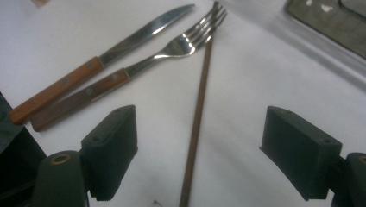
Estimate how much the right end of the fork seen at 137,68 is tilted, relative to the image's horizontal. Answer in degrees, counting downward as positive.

-29

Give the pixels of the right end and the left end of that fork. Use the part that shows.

229,18 and 32,126

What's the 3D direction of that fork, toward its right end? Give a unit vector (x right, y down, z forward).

(0.86, -0.50, 0.09)

